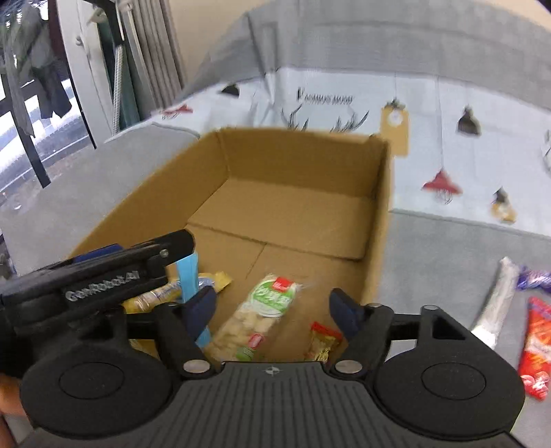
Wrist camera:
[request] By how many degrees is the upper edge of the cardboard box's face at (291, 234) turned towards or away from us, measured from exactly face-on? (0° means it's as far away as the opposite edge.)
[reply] 45° away
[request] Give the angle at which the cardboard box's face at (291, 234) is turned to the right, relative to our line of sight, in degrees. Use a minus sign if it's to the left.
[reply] -7
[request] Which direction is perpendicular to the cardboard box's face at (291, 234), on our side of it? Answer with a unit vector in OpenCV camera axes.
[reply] (-0.13, -0.73, -0.67)
